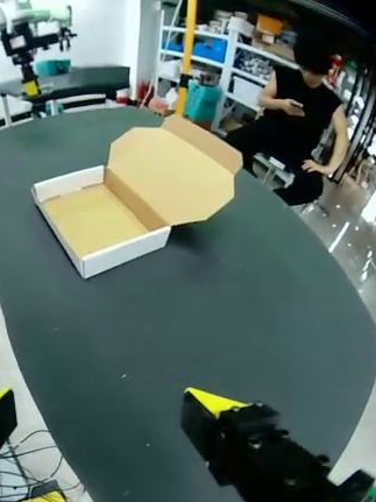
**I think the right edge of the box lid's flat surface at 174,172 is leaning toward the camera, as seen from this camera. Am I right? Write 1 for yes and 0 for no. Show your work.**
Normal (right, down, forward): [-0.14, -0.36, -0.92]
Result: 1

